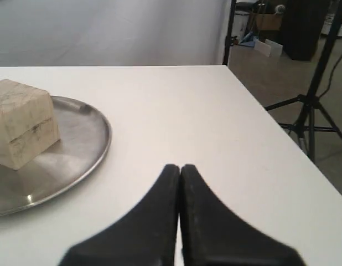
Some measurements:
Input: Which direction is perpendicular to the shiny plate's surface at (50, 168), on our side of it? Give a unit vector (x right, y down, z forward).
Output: [0.03, -0.81, -0.59]
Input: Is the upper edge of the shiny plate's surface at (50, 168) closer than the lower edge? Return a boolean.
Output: False
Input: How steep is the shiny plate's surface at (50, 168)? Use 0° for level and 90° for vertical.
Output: 3°
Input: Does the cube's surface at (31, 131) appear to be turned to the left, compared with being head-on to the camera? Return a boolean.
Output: False
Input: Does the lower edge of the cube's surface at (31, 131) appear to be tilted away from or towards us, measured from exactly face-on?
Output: Away
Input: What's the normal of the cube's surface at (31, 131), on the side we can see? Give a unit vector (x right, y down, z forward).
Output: [0.90, 0.27, -0.34]
